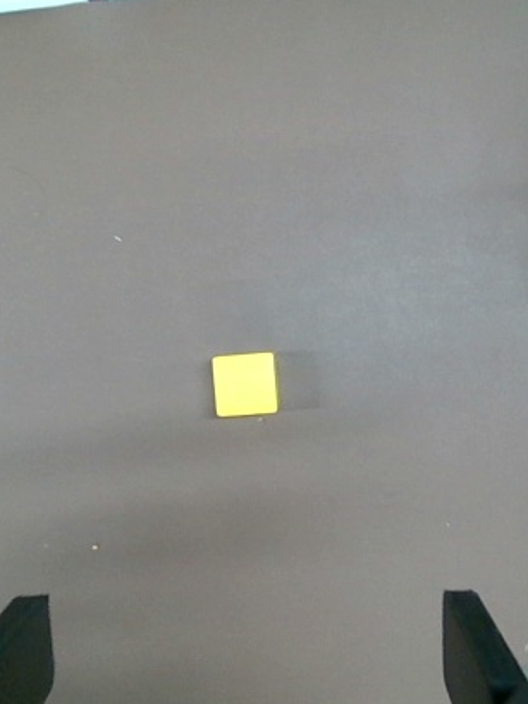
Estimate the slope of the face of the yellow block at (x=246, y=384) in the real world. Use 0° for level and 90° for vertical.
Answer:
1°.
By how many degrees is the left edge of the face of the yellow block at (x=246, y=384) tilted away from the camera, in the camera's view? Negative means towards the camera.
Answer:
7
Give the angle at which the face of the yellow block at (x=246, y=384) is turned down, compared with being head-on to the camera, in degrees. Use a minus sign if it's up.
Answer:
3
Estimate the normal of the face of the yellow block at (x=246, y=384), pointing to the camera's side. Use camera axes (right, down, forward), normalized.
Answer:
[-0.10, 0.01, -1.00]
